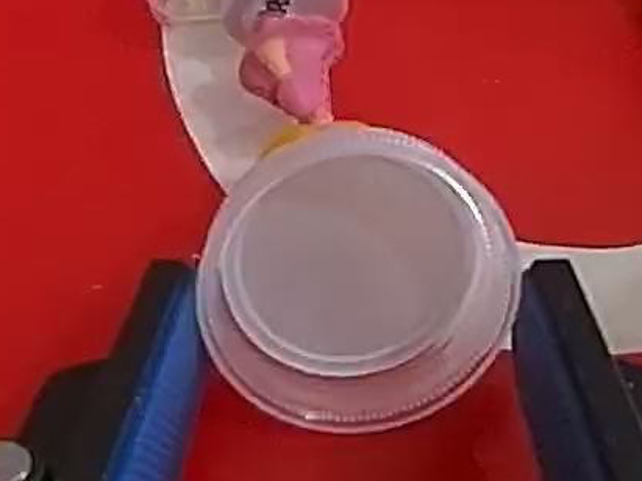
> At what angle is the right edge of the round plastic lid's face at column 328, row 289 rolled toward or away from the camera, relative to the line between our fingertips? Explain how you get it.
Normal (right, down, forward): (0.01, 0.03, -1.00)
Line between the fingertips: (1.00, 0.01, -0.03)
Result: 2° away
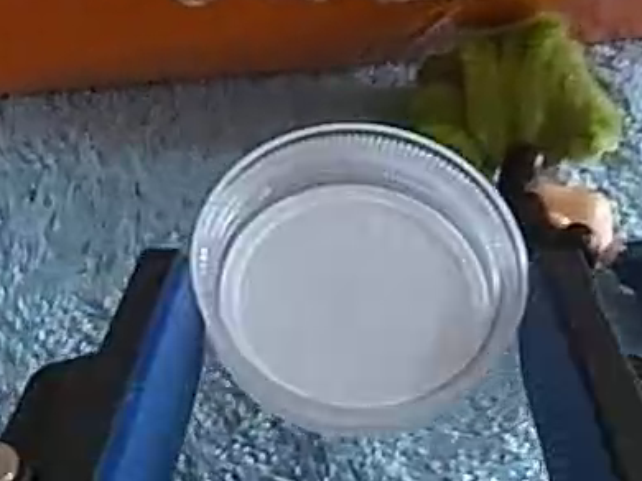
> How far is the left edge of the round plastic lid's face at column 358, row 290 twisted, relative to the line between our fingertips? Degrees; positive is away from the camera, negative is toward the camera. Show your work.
Normal (right, down, forward): (0.07, -0.35, -0.93)
Line between the fingertips: (1.00, 0.01, -0.03)
Result: -5
